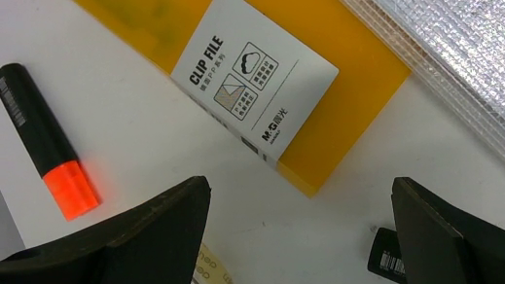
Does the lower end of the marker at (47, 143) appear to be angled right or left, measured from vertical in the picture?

Right

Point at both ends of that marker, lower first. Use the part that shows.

(85, 213) and (4, 65)

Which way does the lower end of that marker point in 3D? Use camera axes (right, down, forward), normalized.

(0.47, 0.88, -0.06)

